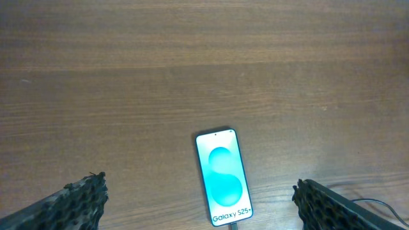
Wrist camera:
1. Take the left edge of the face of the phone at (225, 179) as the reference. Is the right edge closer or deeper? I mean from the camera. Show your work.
Normal (right, down, forward): [0.14, -0.15, -0.98]
Result: deeper
